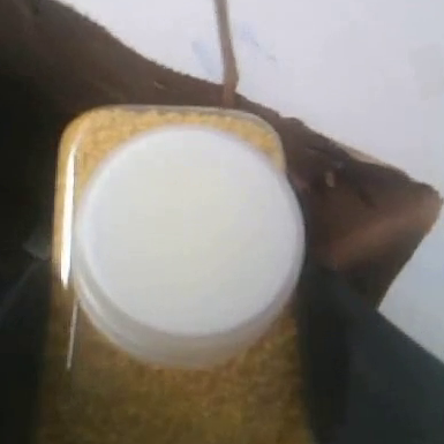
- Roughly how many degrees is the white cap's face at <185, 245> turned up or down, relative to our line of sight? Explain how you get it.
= Normal (right, down, forward): x=0.13, y=-0.18, z=-0.97
Result: Up by 8 deg
